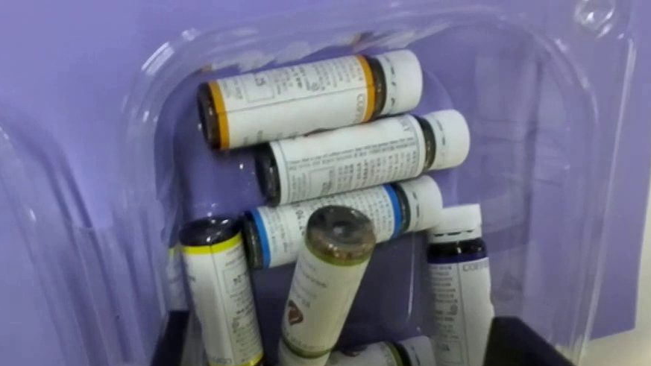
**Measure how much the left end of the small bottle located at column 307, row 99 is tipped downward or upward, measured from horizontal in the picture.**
11 degrees down.

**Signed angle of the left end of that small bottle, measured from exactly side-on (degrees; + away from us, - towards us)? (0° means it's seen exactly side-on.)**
-18

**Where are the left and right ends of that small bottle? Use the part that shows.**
column 200, row 120 and column 422, row 77

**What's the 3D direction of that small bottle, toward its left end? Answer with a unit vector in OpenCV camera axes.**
x=-0.93, y=0.19, z=-0.31

